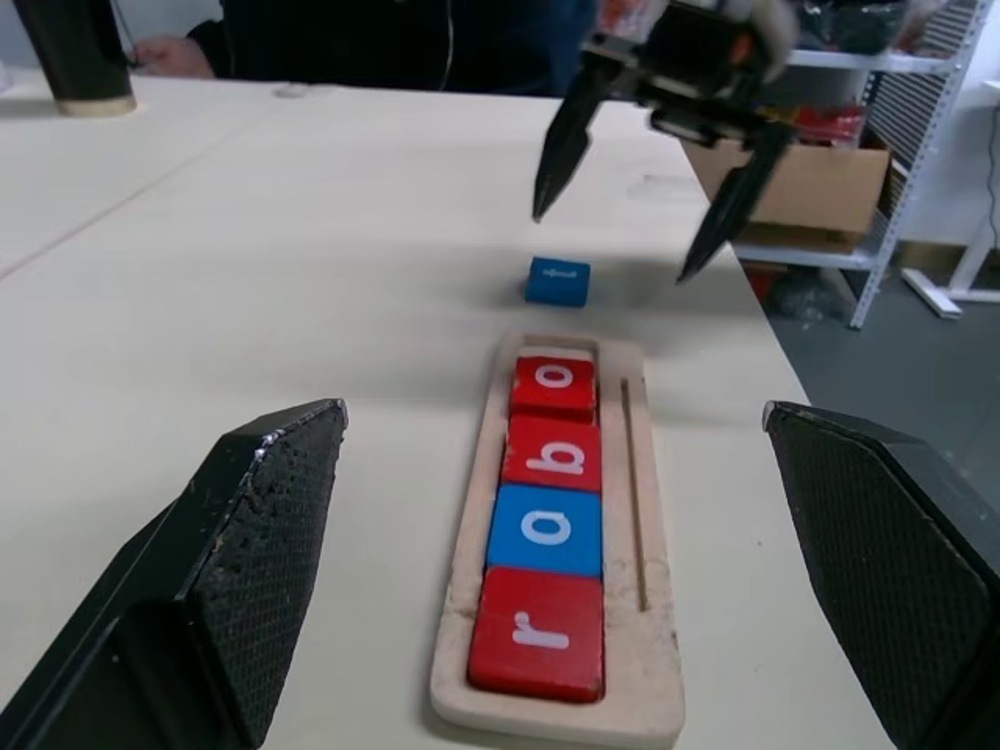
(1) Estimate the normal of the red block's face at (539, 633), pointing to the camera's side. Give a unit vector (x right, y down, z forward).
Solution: (0.06, -0.81, -0.59)
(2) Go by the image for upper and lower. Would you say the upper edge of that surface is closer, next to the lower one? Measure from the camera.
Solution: no
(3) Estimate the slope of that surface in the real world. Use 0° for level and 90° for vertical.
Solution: 1°
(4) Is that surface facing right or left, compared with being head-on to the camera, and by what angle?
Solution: 7° right
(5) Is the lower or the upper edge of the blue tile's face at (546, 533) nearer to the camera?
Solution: lower
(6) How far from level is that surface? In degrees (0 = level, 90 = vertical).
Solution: 0°
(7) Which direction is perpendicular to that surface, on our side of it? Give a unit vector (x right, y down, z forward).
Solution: (0.05, -0.82, -0.57)
